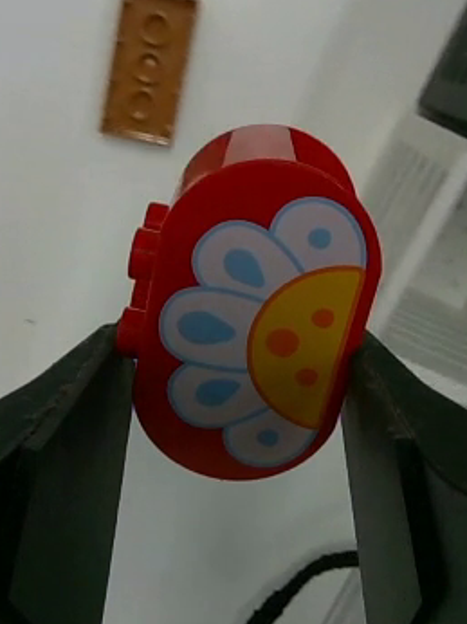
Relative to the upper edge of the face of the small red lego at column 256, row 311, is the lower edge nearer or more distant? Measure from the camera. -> More distant.
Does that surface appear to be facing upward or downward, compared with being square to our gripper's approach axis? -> Up.
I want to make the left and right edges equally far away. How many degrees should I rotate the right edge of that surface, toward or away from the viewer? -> 0 degrees.
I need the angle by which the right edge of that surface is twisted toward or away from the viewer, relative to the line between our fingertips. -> 1 degree away.
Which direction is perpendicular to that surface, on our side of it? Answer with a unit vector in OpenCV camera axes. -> (-0.02, 0.46, -0.89)
